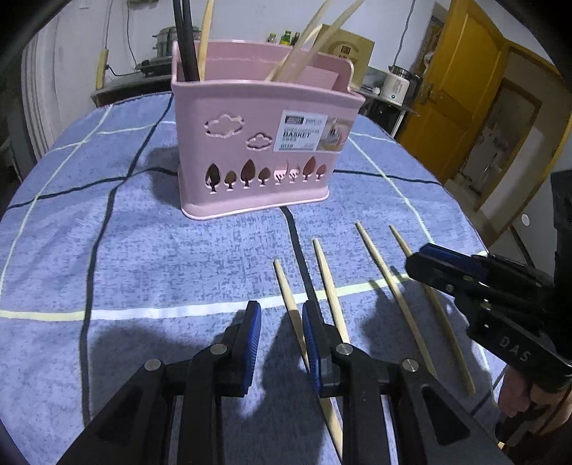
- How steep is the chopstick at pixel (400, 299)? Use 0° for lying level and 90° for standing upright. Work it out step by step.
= Ends: lower (435, 378); upper (356, 223)
Axis, upper to lower (right, down, forward): [0.32, 0.76, -0.57]
Up: [0.20, -0.64, -0.74]
Result: 0°.
